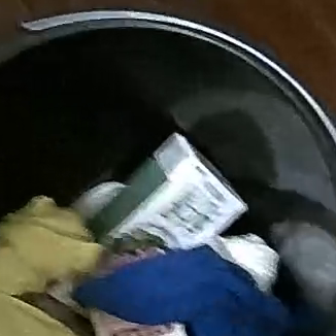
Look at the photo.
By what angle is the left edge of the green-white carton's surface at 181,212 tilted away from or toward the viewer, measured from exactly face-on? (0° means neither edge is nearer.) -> 12 degrees toward the viewer
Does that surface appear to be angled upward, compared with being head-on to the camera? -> no
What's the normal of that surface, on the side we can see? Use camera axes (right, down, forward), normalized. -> x=0.16, y=0.45, z=-0.88
